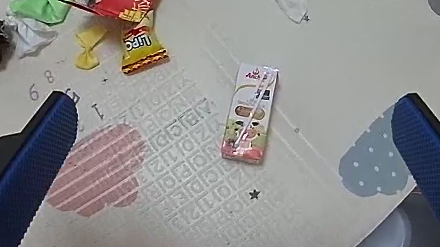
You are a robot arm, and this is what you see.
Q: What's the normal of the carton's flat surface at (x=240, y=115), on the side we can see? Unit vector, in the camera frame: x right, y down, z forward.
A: x=-0.04, y=-0.24, z=-0.97
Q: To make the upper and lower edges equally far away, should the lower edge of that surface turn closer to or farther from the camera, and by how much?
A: Turn it 15 degrees farther from the camera.
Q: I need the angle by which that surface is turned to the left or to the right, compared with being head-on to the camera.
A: 0 degrees.
